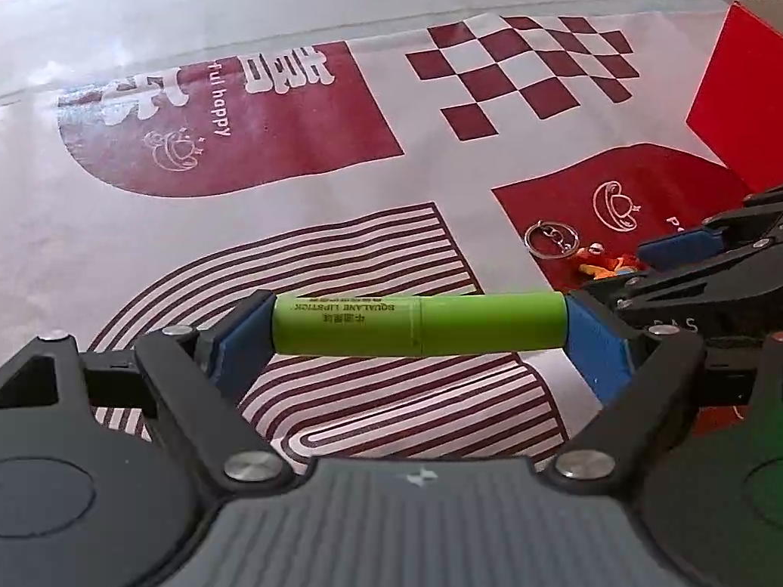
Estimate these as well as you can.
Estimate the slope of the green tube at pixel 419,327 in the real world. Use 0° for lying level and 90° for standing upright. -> 6 degrees
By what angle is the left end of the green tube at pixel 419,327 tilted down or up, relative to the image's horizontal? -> 1 degree down
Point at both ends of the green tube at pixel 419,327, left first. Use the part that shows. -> 272,325 and 566,322
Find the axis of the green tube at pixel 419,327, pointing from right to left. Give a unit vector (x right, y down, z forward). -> [-1.00, 0.01, 0.03]
